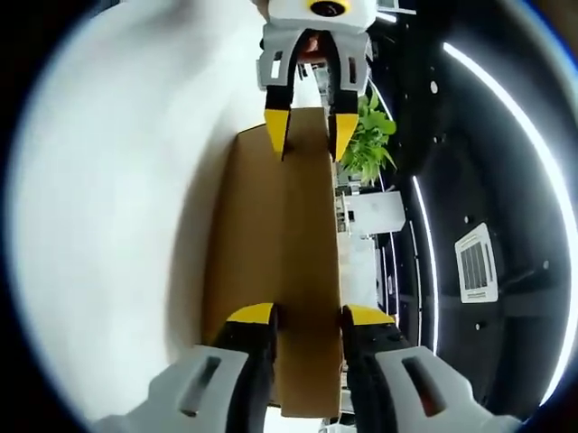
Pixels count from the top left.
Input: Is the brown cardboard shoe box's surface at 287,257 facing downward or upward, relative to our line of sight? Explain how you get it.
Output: Normal (right, down, forward): (-0.35, -0.42, -0.84)
Result: upward
